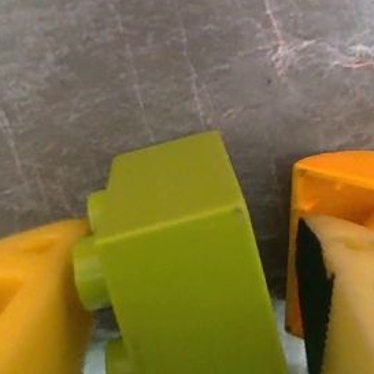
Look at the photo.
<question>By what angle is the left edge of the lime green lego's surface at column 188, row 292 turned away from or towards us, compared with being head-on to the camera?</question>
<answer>Towards by 4°</answer>
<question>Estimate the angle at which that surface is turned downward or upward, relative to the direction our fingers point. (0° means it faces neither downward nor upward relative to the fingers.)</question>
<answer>Up by 20°</answer>
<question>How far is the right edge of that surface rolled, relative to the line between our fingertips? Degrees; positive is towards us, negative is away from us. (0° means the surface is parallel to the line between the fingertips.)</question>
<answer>-4</answer>
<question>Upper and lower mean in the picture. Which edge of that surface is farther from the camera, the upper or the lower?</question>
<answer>Lower</answer>
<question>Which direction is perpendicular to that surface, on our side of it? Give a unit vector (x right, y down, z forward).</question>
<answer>(0.06, 0.35, -0.94)</answer>
